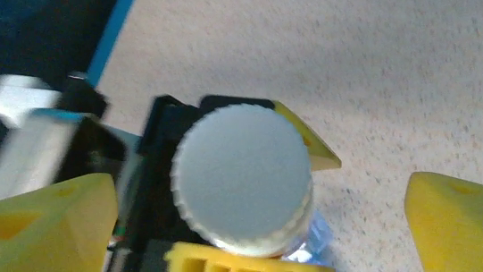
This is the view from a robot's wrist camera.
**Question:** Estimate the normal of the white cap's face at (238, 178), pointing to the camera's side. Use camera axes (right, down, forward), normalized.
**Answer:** (-0.15, -0.29, -0.94)

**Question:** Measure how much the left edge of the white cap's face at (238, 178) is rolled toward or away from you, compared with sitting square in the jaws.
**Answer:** away by 6 deg

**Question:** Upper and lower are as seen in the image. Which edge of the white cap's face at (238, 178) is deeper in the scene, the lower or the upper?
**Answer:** upper

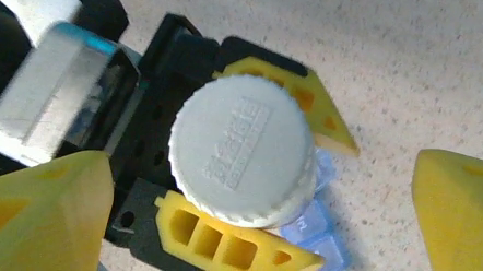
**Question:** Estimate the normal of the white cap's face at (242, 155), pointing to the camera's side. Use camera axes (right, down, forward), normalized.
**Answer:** (-0.13, -0.11, -0.99)

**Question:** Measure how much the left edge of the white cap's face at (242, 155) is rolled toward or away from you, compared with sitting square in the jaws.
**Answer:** away by 5 deg

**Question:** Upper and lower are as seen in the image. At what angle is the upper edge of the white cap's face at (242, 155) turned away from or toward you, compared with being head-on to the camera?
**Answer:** away by 4 deg

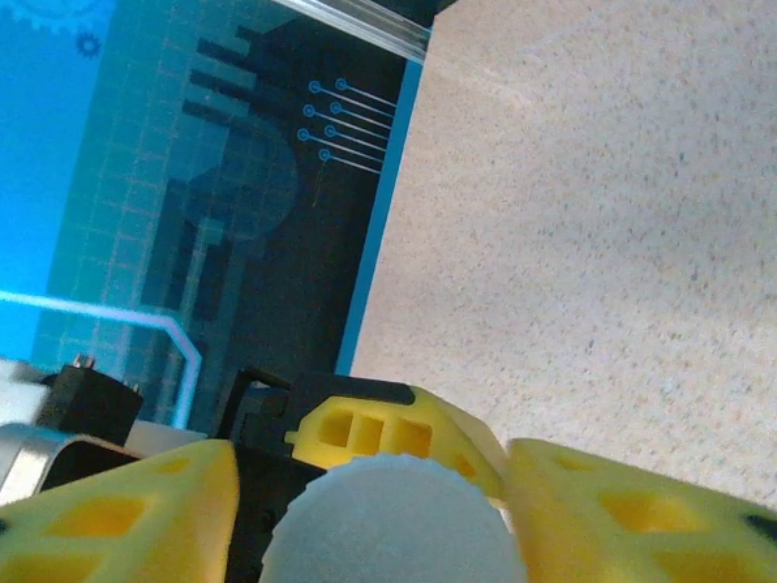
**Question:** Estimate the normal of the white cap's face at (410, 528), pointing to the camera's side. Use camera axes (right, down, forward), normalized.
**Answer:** (0.01, -0.54, -0.84)

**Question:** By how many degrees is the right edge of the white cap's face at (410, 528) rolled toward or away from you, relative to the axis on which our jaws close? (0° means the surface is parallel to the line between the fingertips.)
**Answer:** toward by 1 deg

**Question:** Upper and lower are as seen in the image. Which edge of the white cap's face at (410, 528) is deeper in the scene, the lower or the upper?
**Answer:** upper

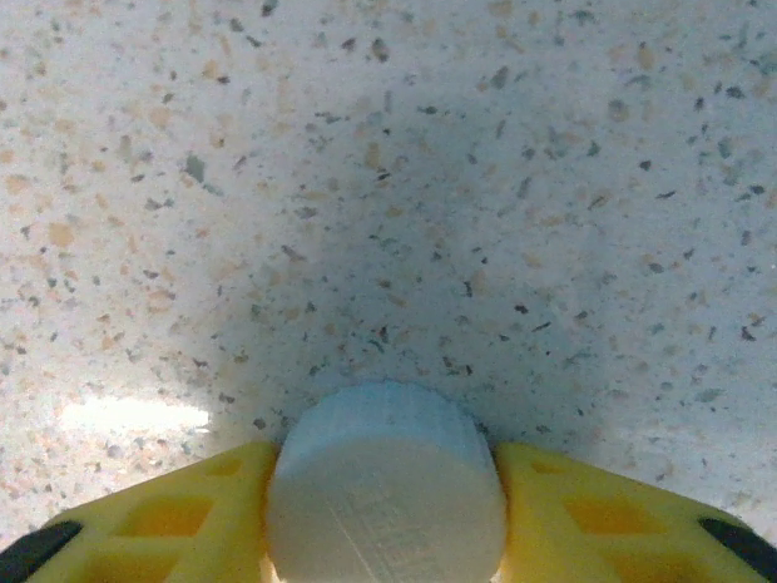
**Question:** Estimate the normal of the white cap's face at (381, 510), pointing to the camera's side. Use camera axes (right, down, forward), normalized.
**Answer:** (-0.01, 0.23, -0.97)

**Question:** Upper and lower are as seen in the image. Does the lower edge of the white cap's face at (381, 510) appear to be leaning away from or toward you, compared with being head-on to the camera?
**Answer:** away

